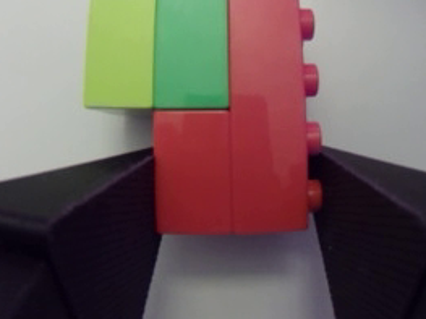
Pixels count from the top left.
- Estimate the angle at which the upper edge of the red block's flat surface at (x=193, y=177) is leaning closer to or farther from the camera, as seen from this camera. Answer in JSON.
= {"direction": "closer", "degrees": 7}
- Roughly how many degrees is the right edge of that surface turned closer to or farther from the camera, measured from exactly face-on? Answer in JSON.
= {"direction": "closer", "degrees": 7}
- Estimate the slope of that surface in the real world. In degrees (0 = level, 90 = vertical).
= 3°
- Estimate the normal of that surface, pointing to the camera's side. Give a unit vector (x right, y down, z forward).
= (-0.07, 0.08, -0.99)
